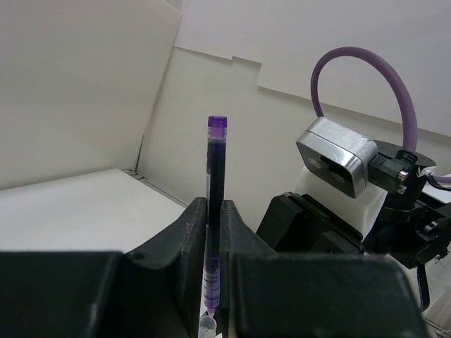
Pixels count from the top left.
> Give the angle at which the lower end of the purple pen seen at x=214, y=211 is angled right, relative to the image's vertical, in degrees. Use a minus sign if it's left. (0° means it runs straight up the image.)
-3
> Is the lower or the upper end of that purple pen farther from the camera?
lower
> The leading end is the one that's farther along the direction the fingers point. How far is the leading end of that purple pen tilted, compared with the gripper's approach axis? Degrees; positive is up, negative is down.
57
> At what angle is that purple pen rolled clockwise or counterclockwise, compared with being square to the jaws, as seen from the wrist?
clockwise by 4°
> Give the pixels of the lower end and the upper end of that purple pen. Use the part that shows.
x=209, y=315 and x=219, y=116
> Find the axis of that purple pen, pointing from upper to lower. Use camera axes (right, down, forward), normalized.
x=-0.06, y=0.96, z=0.29
